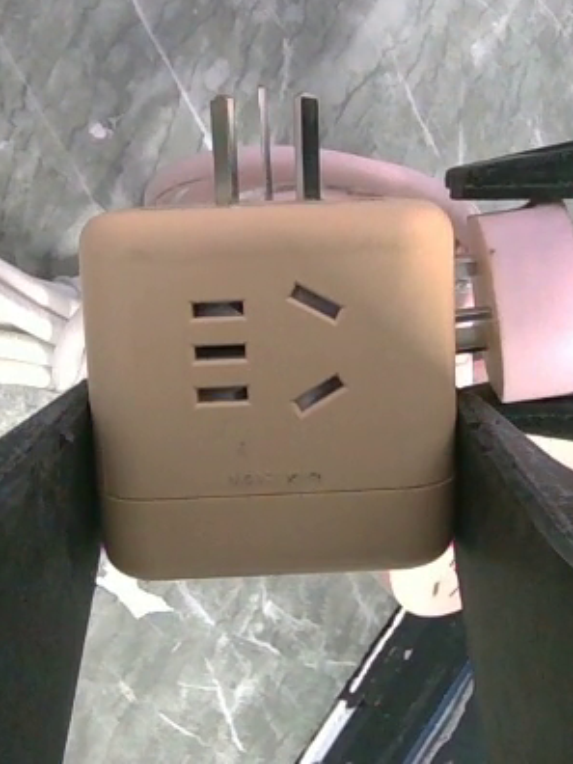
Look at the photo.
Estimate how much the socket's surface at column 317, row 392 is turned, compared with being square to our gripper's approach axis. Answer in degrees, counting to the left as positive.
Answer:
-3
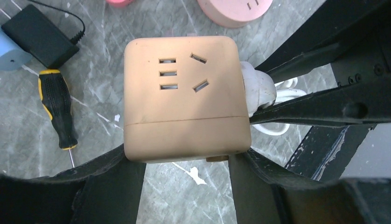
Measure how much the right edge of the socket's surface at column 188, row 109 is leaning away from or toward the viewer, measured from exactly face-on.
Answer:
3 degrees away from the viewer.
